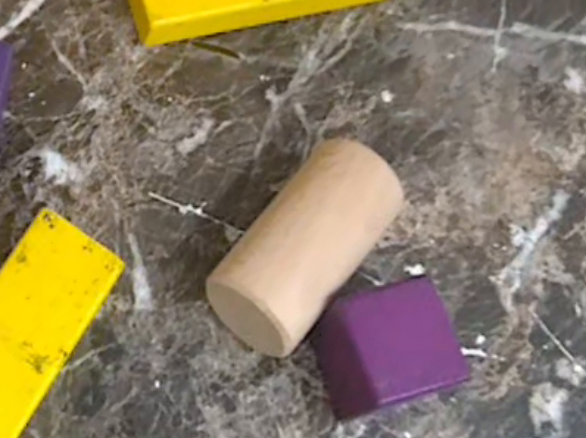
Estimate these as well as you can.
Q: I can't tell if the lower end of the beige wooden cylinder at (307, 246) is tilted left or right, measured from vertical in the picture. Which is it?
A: left
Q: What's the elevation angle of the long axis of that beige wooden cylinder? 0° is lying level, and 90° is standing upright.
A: 1 deg
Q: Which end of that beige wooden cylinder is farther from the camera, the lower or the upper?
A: the upper end
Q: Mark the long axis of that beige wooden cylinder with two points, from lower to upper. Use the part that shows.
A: (236, 335) and (378, 156)
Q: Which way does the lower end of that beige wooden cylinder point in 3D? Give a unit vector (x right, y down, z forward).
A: x=-0.58, y=0.69, z=-0.43
